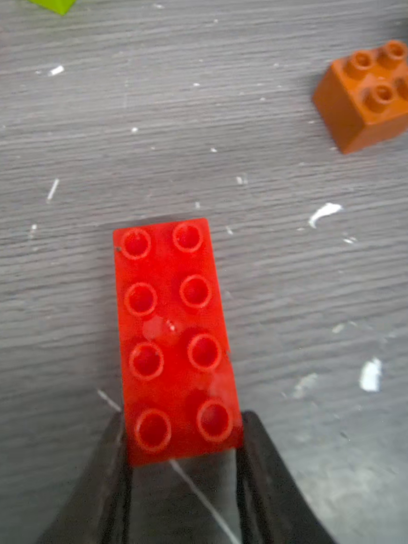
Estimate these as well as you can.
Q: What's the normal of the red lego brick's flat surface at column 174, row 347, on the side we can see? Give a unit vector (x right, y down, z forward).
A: [0.08, -0.30, -0.95]
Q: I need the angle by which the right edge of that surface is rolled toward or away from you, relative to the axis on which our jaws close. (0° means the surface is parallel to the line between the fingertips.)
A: 0°
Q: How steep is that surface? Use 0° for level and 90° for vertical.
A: 5°
